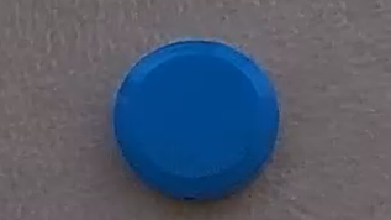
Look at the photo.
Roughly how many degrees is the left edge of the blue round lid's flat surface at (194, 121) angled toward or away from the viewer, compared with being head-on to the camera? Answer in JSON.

{"direction": "away", "degrees": 4}

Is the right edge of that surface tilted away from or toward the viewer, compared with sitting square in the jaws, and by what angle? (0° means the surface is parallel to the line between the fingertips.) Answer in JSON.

{"direction": "toward", "degrees": 3}

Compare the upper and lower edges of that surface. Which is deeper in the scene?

upper

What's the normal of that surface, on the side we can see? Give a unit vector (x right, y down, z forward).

(-0.06, -0.21, -0.98)

